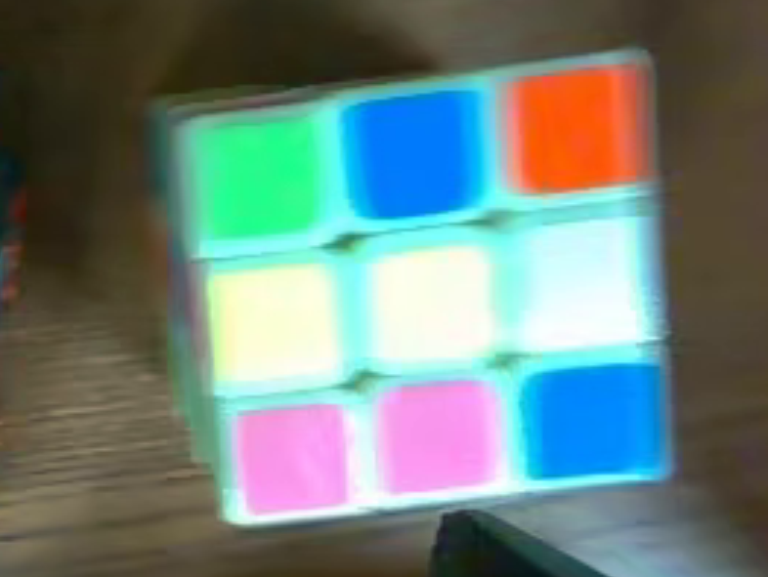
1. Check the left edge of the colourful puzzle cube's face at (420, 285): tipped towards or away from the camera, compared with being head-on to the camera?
Towards
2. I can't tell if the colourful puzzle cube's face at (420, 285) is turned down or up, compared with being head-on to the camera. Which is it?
Down
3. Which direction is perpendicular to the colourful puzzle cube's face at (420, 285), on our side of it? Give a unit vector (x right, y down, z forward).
[0.30, 0.22, -0.93]
